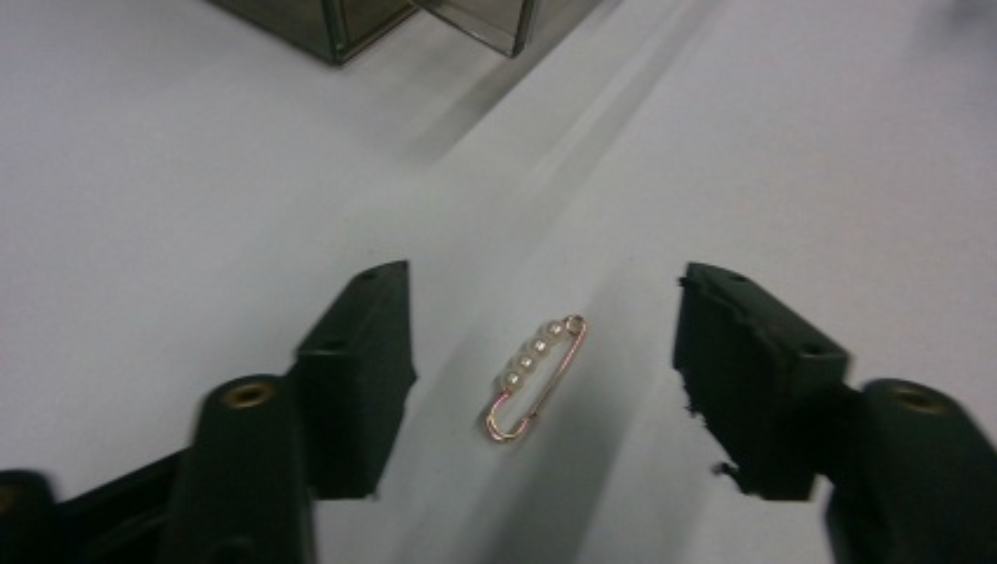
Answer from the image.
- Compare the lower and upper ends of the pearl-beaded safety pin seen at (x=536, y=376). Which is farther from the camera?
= the upper end
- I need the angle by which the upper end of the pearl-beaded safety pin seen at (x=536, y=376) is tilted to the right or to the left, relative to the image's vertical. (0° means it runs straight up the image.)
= 33 degrees to the right
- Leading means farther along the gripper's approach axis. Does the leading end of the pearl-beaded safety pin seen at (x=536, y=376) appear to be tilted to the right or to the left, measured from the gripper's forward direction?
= to the right
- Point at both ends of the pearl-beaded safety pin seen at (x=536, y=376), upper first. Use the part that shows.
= (x=576, y=314) and (x=493, y=439)
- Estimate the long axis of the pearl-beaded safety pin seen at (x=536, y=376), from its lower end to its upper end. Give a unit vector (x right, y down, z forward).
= x=0.55, y=-0.70, z=0.46
